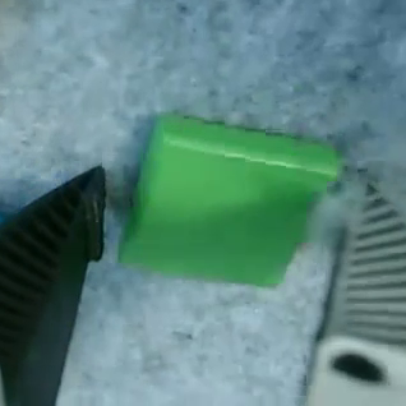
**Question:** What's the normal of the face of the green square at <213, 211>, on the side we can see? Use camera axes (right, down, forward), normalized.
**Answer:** x=0.09, y=0.67, z=-0.74

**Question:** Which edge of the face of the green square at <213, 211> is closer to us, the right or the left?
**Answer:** the left edge

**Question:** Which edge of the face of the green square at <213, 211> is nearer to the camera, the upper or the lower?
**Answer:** the upper edge

